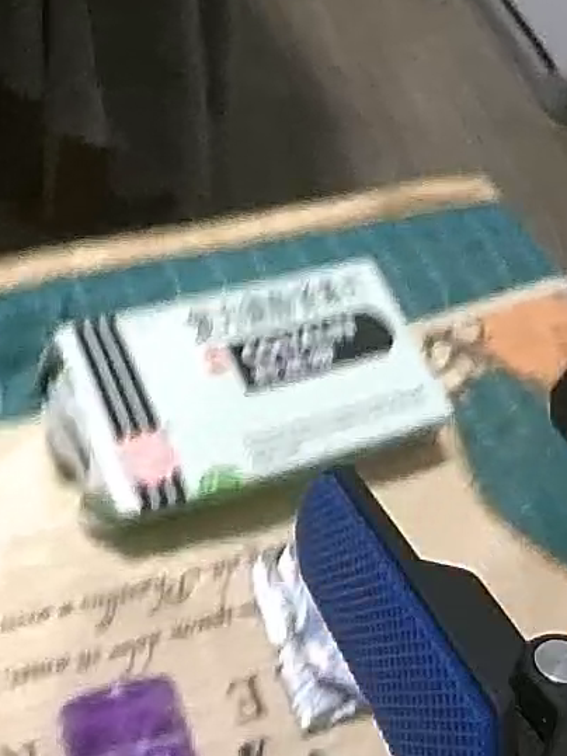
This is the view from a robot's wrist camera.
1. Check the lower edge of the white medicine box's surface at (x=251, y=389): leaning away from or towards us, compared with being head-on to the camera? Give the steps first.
Normal (right, down, forward): [0.29, -0.54, -0.79]
Result: Towards us.
